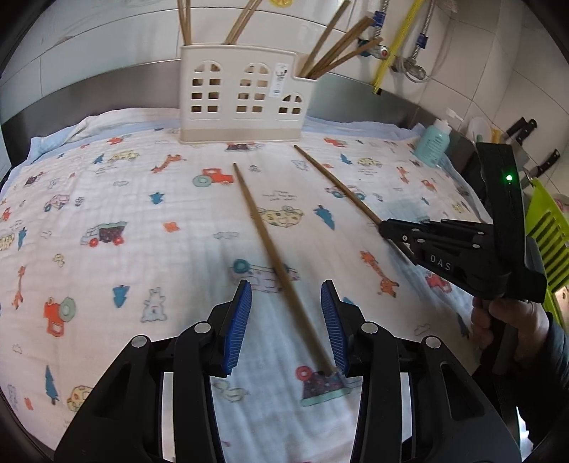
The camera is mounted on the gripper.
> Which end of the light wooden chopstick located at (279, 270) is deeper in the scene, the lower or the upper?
the upper end
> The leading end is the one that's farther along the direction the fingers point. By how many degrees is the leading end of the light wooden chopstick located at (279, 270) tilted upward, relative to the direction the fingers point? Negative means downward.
38
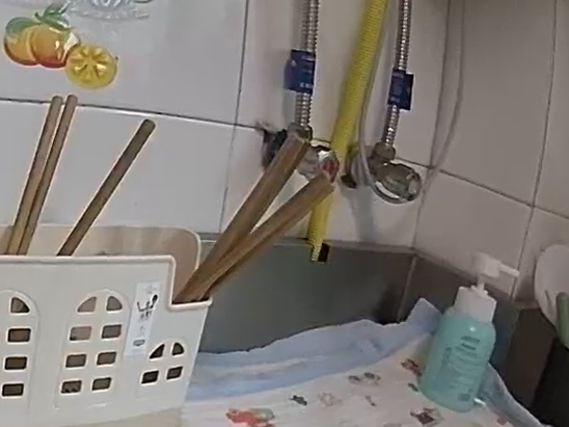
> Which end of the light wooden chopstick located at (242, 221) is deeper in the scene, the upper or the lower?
the lower end
